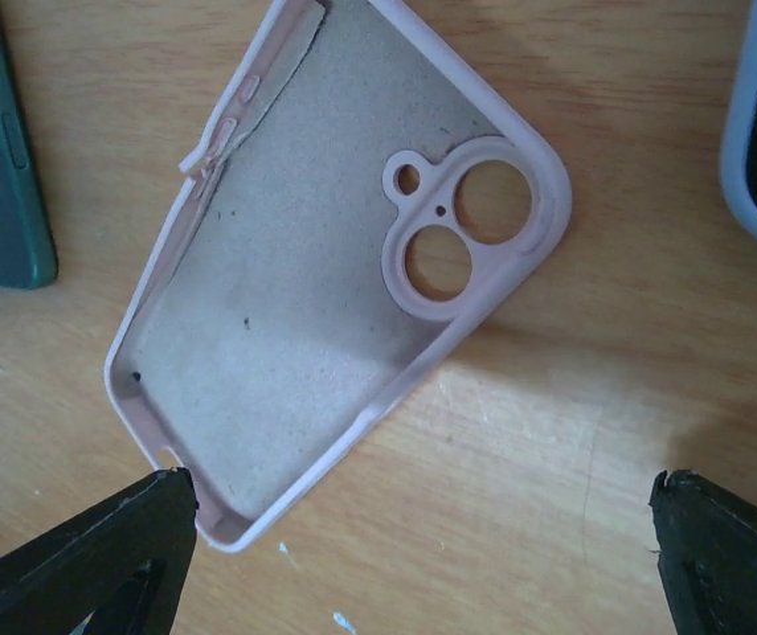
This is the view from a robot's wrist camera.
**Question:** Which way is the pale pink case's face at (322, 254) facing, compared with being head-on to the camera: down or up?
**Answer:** down

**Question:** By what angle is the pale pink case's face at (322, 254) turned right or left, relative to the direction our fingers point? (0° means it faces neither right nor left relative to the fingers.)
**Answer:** left by 28 degrees

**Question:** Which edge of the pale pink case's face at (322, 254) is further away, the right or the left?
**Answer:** left

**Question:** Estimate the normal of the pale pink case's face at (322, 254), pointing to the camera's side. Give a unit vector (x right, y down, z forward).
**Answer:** (-0.54, 0.24, -0.80)

